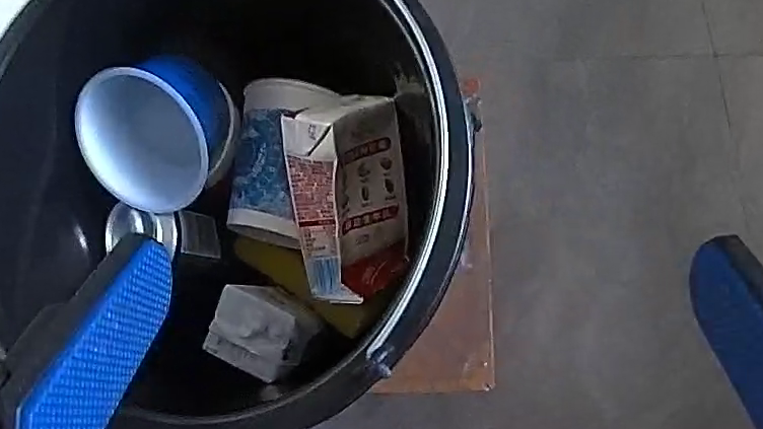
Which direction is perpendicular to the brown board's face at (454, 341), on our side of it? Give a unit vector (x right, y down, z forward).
[-0.05, -0.17, -0.98]

